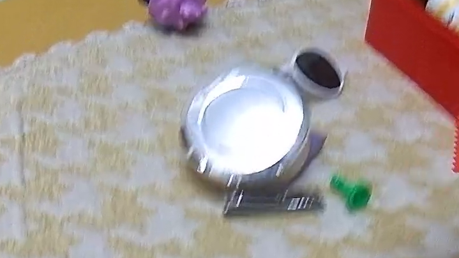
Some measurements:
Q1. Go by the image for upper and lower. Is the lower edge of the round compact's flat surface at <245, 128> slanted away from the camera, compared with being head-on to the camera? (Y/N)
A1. N

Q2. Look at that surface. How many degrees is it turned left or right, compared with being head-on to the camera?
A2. Left by 4°

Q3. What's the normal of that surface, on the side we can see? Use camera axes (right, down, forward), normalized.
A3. (-0.10, -0.46, -0.88)

